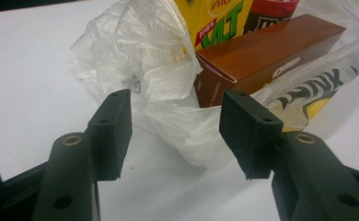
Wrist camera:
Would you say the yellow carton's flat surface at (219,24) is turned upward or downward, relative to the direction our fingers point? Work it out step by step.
Normal (right, down, forward): x=0.58, y=0.61, z=-0.53
Fingers: x=-0.07, y=-0.30, z=0.95
Result: Down.

